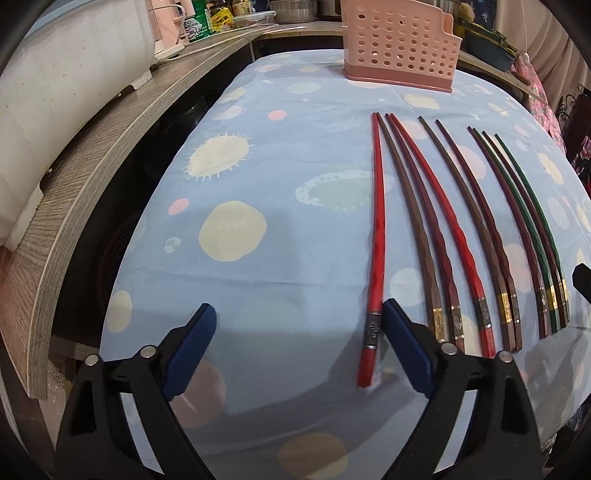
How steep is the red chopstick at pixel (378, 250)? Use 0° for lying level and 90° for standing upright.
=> 1 degree
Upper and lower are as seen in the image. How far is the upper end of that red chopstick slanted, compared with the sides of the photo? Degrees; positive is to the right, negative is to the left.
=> 2
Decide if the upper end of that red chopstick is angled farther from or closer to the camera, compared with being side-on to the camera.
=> farther
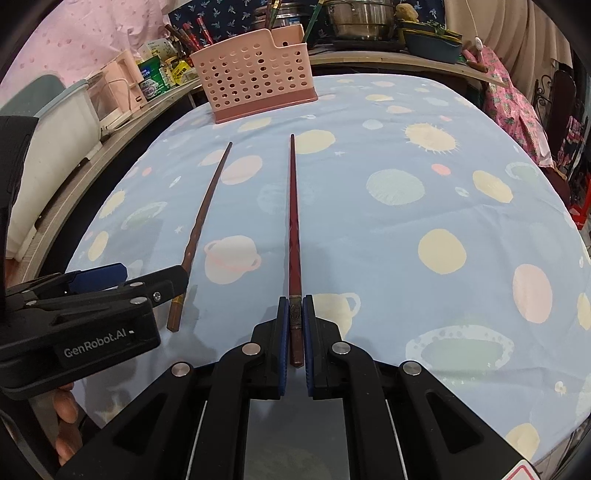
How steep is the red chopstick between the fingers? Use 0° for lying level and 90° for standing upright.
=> 1 degree
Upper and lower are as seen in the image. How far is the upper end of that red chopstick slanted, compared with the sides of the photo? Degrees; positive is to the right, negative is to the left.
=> -1
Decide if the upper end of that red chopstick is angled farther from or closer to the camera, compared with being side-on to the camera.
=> farther
